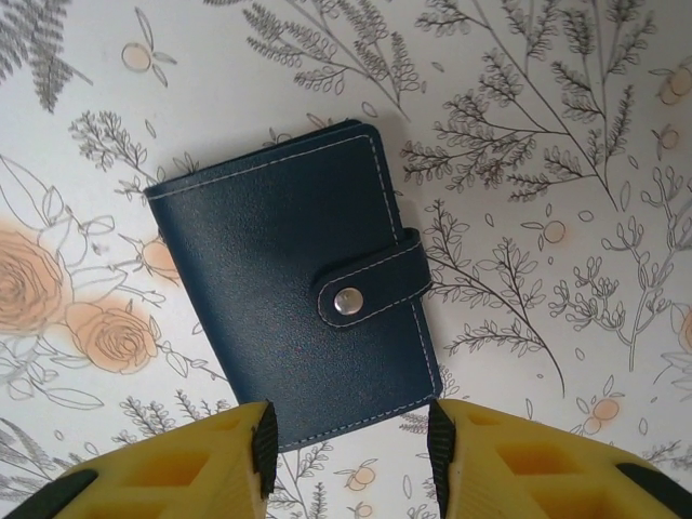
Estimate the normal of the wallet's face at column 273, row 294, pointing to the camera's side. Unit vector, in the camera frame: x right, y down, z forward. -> (0.10, 0.28, -0.95)
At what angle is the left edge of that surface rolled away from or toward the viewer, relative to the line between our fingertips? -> 6° toward the viewer
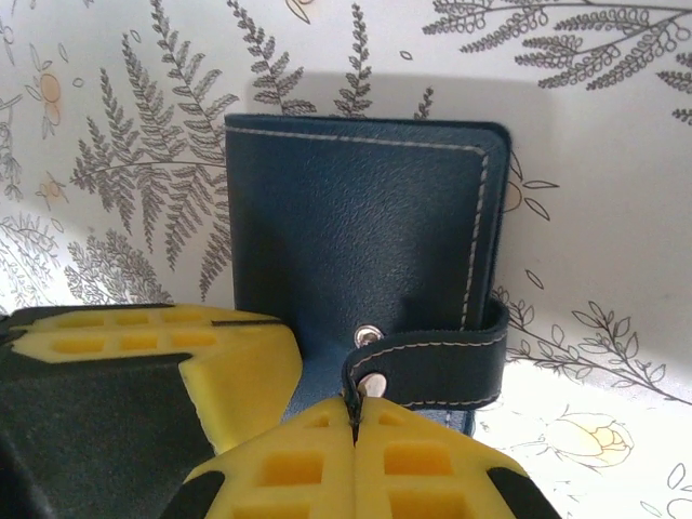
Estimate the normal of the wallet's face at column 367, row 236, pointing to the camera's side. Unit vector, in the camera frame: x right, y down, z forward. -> (-0.50, 0.27, -0.82)
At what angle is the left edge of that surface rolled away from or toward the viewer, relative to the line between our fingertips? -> 30° away from the viewer
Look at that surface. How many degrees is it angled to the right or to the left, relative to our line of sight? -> 28° to the left
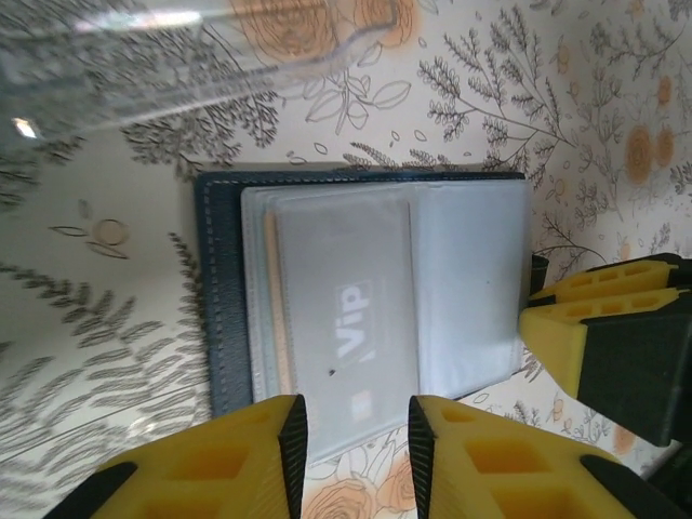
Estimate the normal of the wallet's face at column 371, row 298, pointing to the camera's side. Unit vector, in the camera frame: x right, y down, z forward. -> (0.53, 0.11, -0.84)
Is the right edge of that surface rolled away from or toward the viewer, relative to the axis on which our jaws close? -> away from the viewer
